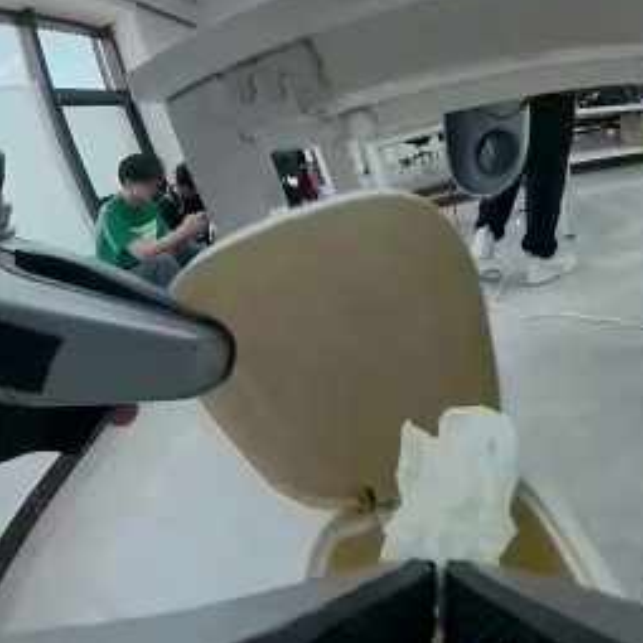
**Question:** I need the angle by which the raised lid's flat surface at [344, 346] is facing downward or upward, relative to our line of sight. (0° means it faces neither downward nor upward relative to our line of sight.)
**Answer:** Down by 33 deg.

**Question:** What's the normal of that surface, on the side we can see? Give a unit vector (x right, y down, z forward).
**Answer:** (-0.02, 0.49, -0.87)

